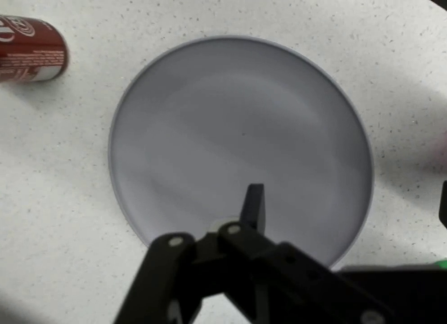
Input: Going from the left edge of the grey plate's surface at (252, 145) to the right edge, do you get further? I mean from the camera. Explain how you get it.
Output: Normal (right, down, forward): [-0.33, 0.31, -0.89]
Result: No.
